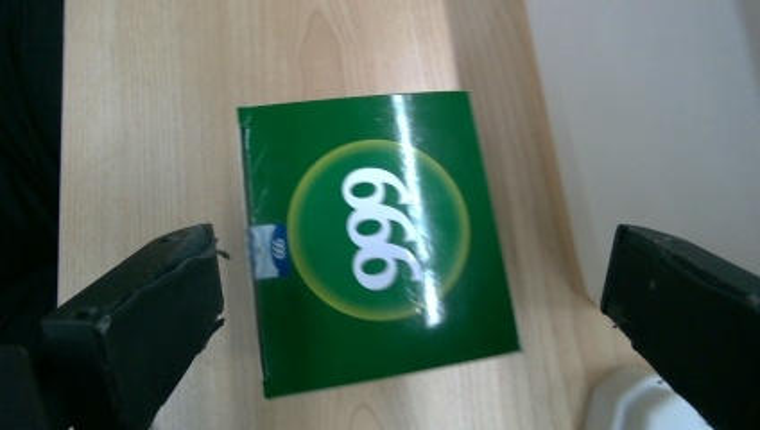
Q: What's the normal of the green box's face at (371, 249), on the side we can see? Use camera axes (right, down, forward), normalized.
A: x=0.11, y=-0.20, z=-0.97
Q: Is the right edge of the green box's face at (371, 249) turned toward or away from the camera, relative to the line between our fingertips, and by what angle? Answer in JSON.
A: {"direction": "away", "degrees": 6}
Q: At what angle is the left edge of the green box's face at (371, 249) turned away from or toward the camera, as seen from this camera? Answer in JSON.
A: {"direction": "toward", "degrees": 5}
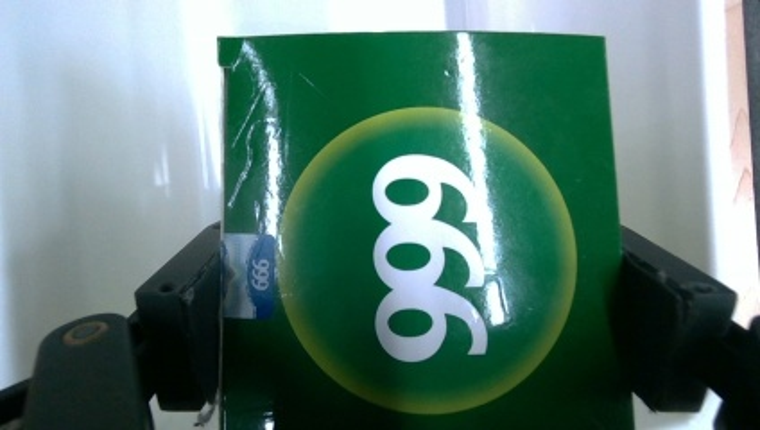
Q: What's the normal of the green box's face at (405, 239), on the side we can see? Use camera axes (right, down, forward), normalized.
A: x=0.03, y=-0.05, z=-1.00
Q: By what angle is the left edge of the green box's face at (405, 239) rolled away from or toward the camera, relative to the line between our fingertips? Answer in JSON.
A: {"direction": "toward", "degrees": 1}
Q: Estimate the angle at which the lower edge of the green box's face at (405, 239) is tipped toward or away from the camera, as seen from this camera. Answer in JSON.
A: {"direction": "none", "degrees": 0}
